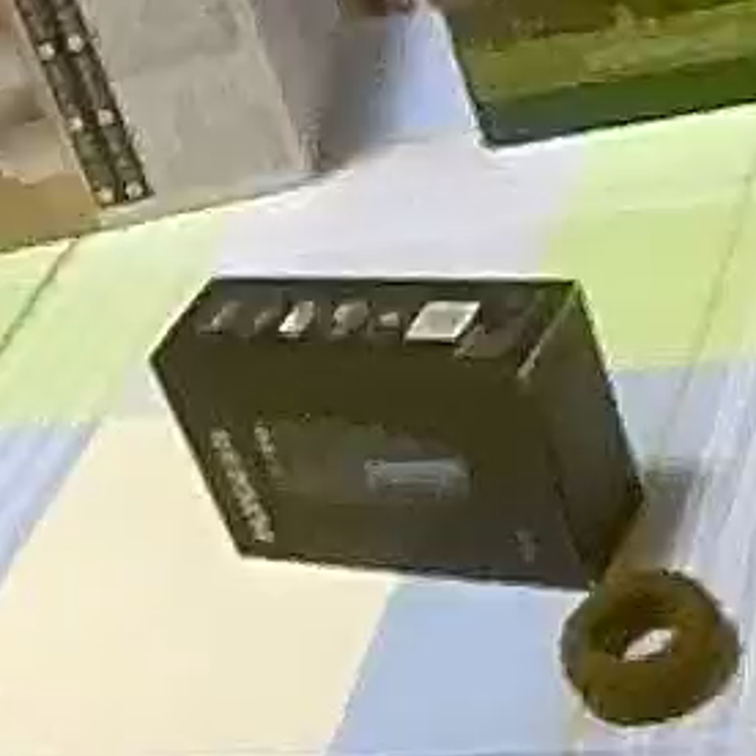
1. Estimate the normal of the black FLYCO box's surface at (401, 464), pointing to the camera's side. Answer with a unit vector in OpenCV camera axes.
(-0.46, 0.58, -0.67)
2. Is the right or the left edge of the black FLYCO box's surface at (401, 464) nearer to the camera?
The right edge
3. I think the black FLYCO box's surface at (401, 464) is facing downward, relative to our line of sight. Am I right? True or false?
True
